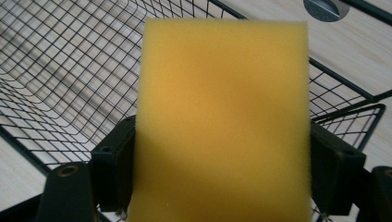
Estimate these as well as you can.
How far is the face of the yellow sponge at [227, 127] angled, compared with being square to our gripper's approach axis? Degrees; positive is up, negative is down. 19
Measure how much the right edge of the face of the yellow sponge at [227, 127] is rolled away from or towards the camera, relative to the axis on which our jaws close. 2° towards
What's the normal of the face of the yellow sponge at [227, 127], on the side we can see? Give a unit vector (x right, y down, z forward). (-0.03, -0.03, -1.00)
